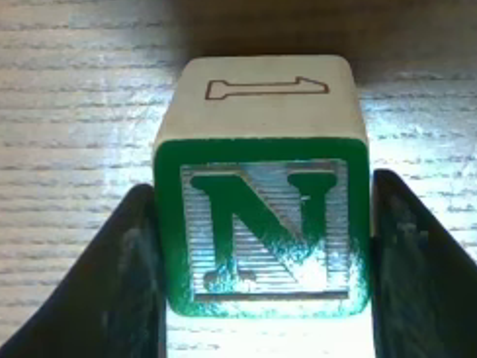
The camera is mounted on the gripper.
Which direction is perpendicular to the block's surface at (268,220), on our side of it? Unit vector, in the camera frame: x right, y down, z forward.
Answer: (-0.08, 0.39, -0.92)
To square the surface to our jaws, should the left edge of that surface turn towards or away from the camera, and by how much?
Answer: turn it towards the camera by 3°
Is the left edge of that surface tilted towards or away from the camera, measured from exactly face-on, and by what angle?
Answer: away by 2°
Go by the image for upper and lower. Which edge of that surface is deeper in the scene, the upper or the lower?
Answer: lower
